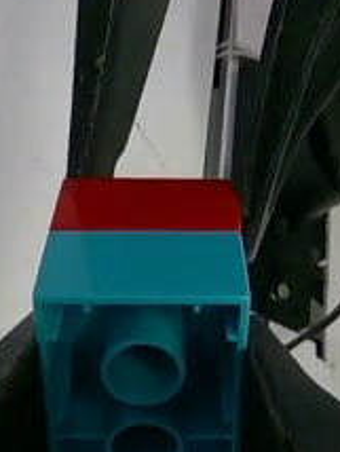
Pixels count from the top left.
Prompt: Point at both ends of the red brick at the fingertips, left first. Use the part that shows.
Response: (51,205) and (241,205)

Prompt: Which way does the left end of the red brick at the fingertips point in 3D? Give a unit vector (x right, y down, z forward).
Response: x=-1.00, y=0.00, z=0.00

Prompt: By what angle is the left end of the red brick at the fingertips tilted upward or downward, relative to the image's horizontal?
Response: 0°

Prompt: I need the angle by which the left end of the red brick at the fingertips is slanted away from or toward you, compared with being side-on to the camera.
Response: away from me by 1°

